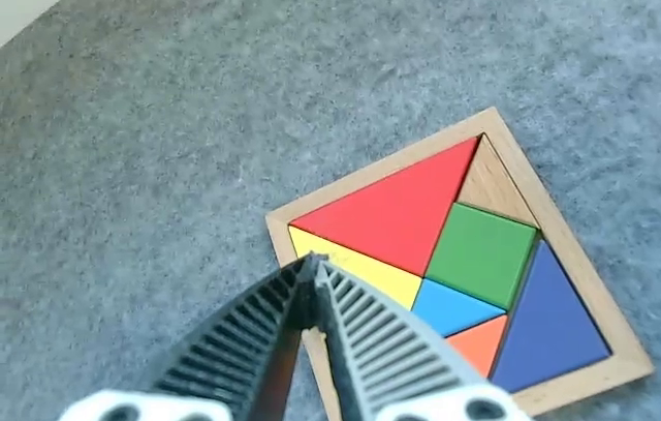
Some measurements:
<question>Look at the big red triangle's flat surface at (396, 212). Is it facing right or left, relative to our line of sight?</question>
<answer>left</answer>
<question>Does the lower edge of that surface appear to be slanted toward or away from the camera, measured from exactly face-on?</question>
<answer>toward the camera</answer>
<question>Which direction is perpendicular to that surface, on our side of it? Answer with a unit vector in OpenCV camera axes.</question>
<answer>[-0.28, -0.31, -0.91]</answer>
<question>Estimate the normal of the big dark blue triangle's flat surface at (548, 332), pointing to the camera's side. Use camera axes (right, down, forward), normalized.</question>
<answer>[-0.24, -0.28, -0.93]</answer>
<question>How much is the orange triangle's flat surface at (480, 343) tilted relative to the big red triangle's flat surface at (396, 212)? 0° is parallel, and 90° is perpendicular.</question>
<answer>4°</answer>
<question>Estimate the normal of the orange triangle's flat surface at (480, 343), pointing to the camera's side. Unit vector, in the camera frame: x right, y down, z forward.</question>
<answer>[-0.23, -0.26, -0.94]</answer>
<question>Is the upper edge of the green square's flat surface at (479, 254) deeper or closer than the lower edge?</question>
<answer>deeper</answer>
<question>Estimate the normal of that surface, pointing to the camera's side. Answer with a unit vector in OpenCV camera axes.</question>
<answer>[-0.26, -0.29, -0.92]</answer>
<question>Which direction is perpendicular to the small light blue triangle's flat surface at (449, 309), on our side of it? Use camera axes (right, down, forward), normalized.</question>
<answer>[-0.27, -0.29, -0.92]</answer>
